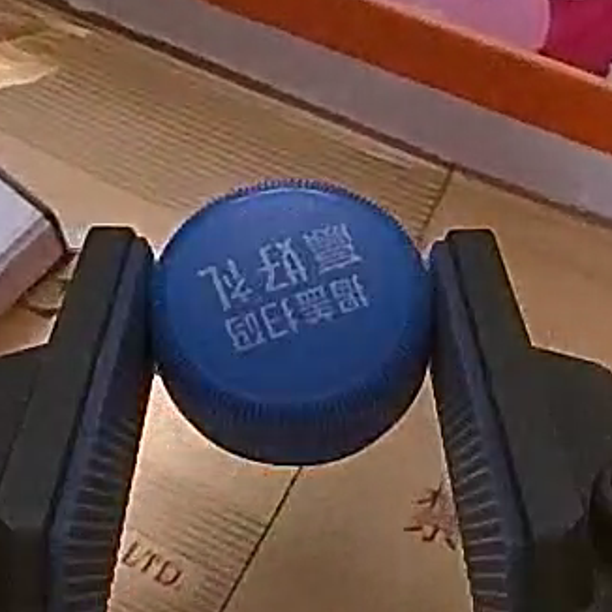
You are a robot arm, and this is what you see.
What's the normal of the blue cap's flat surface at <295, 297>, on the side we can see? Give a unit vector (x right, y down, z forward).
x=-0.03, y=-0.43, z=-0.90
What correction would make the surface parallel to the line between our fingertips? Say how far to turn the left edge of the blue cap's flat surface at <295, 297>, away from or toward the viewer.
Turn it 2° toward the viewer
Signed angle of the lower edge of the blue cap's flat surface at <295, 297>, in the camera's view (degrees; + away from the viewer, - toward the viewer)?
-26
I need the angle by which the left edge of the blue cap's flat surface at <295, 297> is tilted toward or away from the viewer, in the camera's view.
2° away
